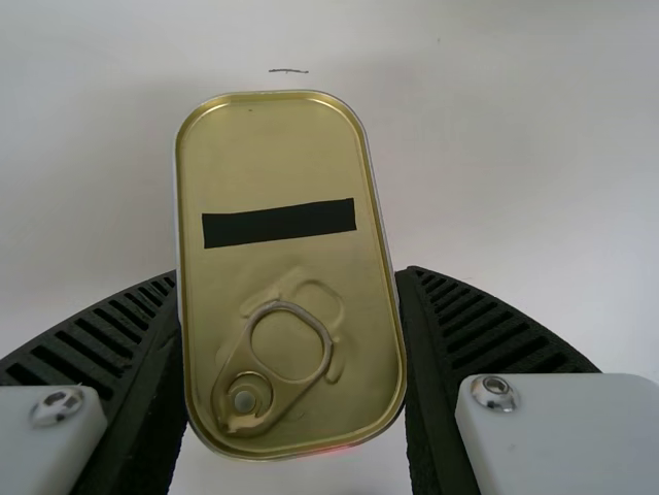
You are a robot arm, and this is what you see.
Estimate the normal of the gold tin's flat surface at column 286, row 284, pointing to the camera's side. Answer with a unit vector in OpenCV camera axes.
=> [0.13, -0.17, -0.98]
